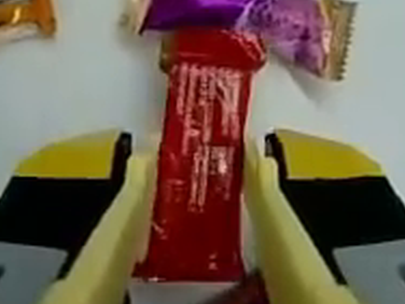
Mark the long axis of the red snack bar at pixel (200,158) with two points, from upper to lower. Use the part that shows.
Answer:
(210,30) and (190,284)
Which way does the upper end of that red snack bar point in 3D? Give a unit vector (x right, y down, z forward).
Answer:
[0.07, -0.99, 0.13]
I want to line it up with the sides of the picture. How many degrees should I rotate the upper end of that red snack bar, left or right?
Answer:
Turn it 4° left
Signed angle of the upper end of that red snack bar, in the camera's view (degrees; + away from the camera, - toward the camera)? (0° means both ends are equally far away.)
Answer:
7
